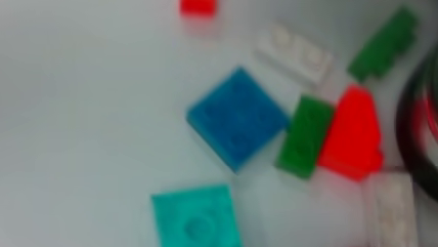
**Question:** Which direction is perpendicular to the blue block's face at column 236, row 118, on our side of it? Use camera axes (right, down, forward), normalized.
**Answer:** [0.14, -0.34, -0.93]

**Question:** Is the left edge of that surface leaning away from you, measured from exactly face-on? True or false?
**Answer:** false

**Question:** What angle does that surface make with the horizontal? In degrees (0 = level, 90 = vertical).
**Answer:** 2°

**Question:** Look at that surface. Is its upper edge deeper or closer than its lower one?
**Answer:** deeper

